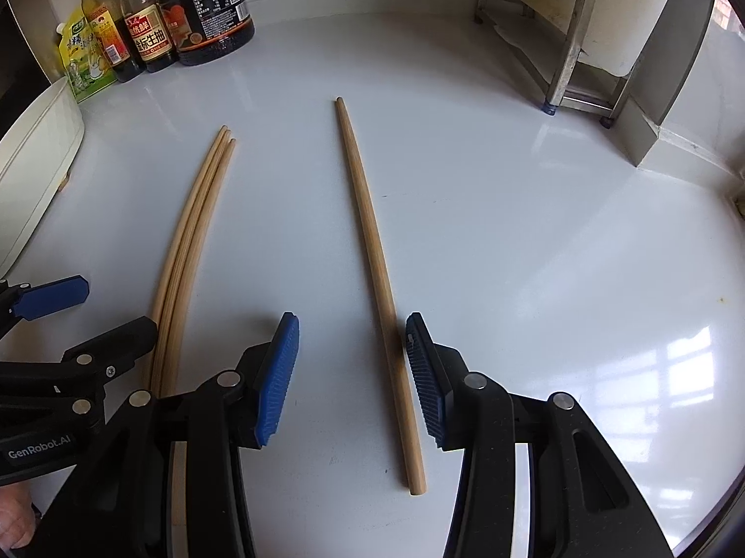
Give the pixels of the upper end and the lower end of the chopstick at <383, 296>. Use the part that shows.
<339, 97> and <419, 494>
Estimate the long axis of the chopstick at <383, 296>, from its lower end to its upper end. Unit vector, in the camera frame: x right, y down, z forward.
(-0.18, -0.91, 0.37)
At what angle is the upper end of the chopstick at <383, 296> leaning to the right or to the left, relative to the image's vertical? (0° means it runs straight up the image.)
11 degrees left
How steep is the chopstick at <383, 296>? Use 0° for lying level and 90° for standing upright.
0 degrees
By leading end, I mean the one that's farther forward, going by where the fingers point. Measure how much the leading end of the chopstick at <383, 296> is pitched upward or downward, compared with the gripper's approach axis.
48 degrees up
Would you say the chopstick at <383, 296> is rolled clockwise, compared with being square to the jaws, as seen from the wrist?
no
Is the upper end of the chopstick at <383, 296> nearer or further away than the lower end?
further away
